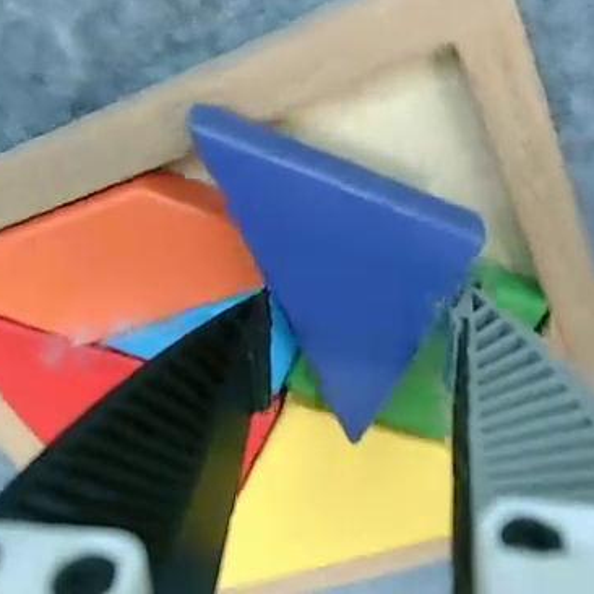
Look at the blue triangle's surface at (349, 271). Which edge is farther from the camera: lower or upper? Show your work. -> Normal (right, down, forward): x=-0.11, y=0.63, z=-0.77
Result: lower
